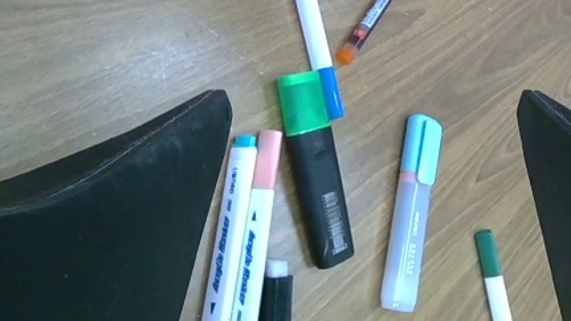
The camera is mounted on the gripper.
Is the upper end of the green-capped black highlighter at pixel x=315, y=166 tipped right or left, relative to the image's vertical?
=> left
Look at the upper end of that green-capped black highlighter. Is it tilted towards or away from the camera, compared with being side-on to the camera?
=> towards
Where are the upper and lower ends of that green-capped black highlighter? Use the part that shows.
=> x=296, y=74 and x=335, y=265
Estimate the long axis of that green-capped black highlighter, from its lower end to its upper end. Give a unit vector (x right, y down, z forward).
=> (-0.22, -0.97, -0.12)
